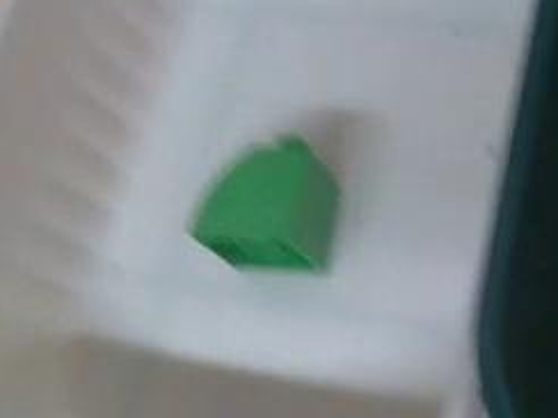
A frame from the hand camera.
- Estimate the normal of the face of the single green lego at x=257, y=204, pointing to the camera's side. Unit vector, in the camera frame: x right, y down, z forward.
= [-0.37, -0.36, -0.86]
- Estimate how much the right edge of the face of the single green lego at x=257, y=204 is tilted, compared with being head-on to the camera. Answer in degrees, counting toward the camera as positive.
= 25
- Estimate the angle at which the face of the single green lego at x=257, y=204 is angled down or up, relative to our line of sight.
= 23 degrees up
